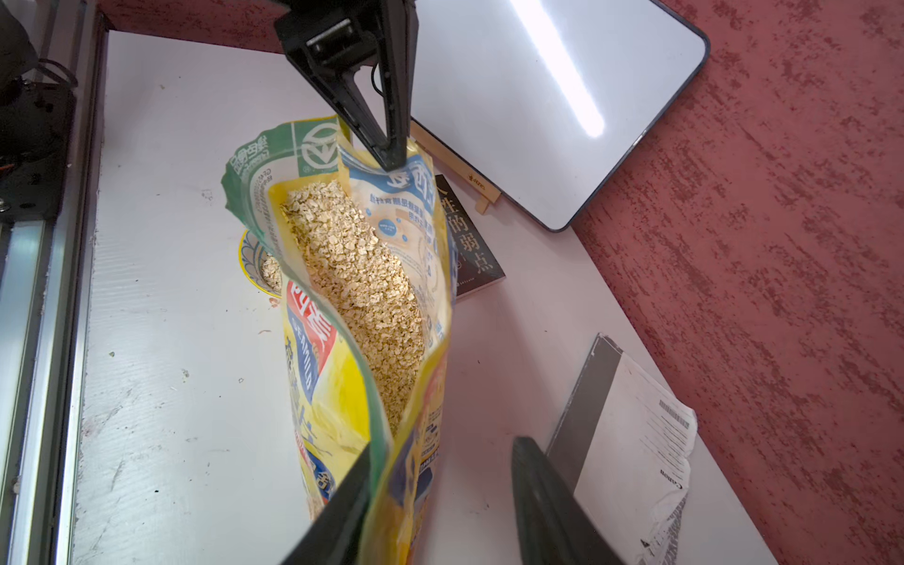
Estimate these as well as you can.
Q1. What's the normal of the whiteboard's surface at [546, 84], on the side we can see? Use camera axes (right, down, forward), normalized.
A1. (-0.30, 0.33, -0.90)

